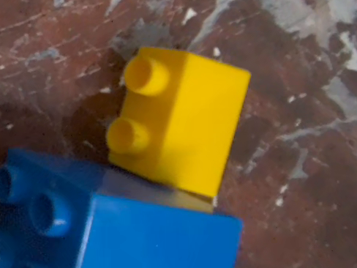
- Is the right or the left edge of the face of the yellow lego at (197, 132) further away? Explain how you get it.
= Normal (right, down, forward): [0.69, 0.23, -0.68]
Result: The right edge.
